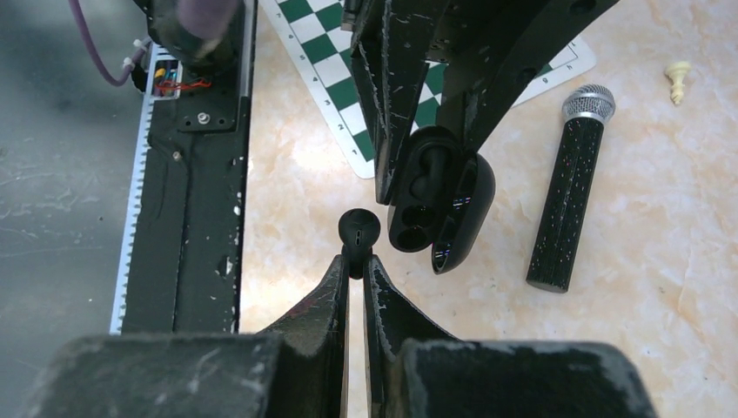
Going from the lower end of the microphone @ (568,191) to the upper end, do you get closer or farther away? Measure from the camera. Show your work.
Ends: upper (592,85); lower (545,290)
Axis, lower to upper (right, down, forward): (0.32, -0.92, 0.21)
Result: farther away

